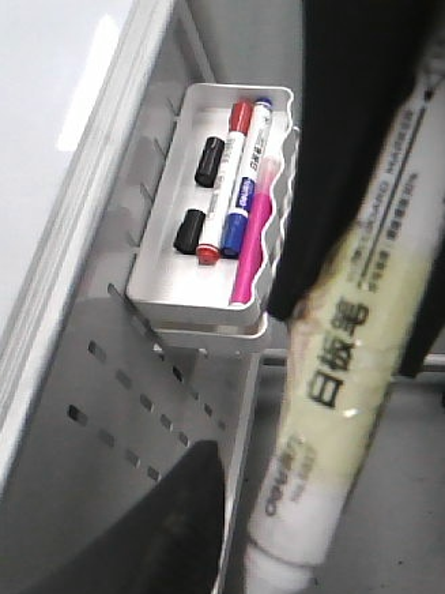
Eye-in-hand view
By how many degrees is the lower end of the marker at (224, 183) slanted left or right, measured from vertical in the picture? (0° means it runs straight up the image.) 14 deg left
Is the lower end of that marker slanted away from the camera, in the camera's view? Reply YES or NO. NO
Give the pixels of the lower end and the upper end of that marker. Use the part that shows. (204, 264) and (244, 100)
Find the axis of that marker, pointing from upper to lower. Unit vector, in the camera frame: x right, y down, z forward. [-0.19, 0.86, -0.48]
